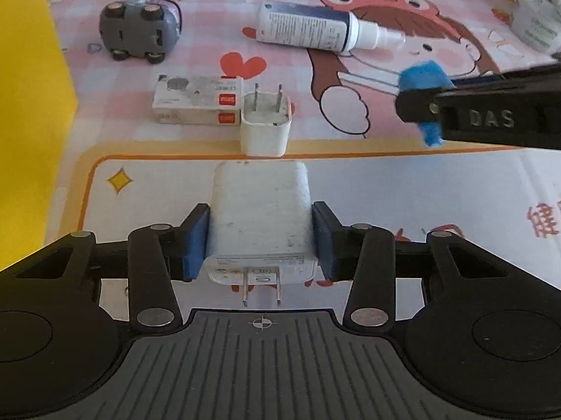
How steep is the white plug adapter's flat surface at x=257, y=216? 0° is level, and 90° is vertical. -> 10°
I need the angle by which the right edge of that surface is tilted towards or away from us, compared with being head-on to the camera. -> towards by 3°
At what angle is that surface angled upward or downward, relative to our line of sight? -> up by 35°
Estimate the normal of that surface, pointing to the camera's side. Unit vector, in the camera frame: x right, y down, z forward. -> [0.00, -0.59, -0.81]
